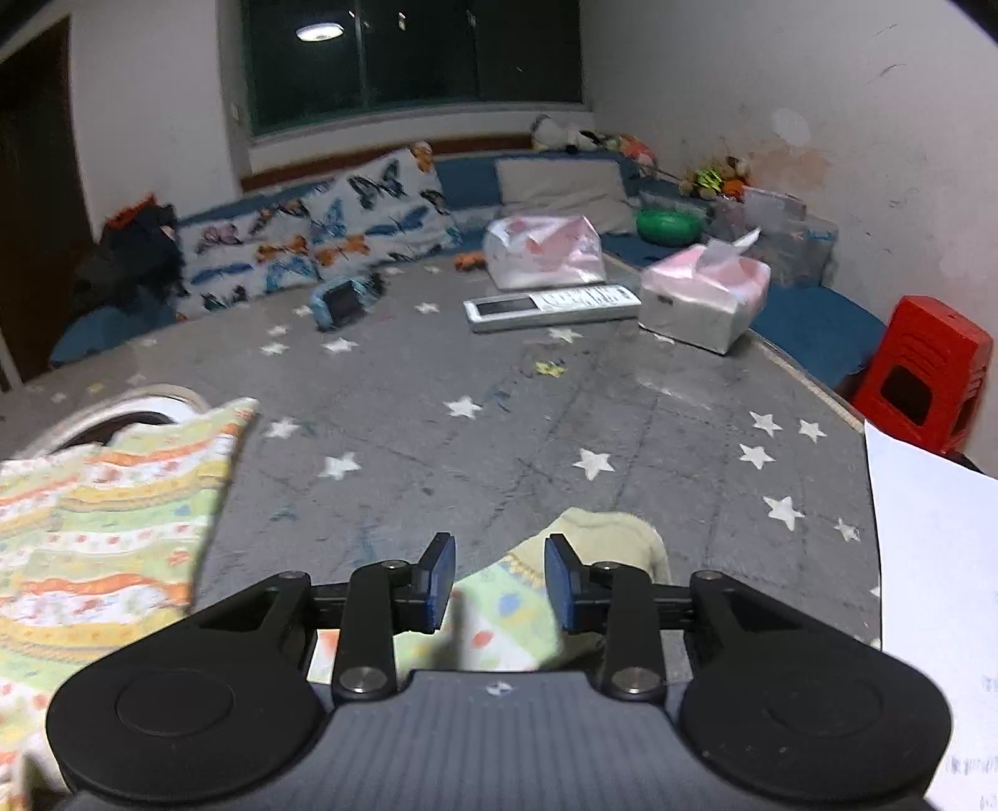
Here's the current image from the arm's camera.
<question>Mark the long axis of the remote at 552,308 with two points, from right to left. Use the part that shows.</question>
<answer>639,300 and 465,319</answer>
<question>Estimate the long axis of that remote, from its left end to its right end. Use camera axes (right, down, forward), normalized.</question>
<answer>(0.98, -0.16, 0.13)</answer>
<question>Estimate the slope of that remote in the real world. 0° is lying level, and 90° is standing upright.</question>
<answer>1 deg</answer>
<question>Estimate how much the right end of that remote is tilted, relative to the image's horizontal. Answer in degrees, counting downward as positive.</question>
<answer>-6</answer>
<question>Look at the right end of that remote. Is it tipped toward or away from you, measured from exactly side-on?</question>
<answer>away from me</answer>
